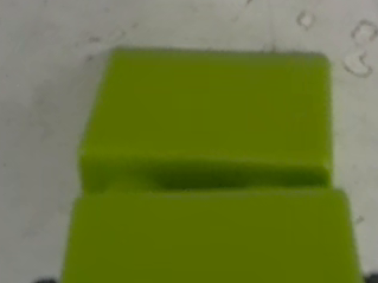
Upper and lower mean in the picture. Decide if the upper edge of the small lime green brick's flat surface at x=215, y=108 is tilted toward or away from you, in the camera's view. Away
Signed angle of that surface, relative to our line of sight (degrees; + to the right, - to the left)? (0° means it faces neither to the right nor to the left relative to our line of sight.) 2
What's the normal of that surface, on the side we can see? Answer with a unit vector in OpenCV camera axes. [0.00, -0.68, -0.74]
